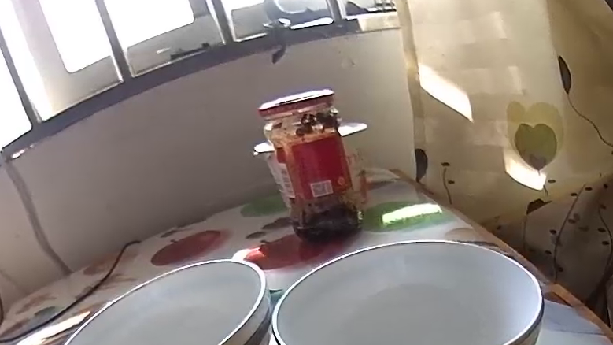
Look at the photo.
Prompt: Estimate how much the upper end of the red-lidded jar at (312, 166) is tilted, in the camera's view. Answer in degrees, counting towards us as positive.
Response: 11

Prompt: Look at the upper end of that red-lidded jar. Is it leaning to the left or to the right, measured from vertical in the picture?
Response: left

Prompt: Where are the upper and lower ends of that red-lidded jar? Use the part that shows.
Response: (293, 95) and (329, 238)

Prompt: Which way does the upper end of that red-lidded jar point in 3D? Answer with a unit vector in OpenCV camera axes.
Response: (-0.23, -0.95, -0.20)

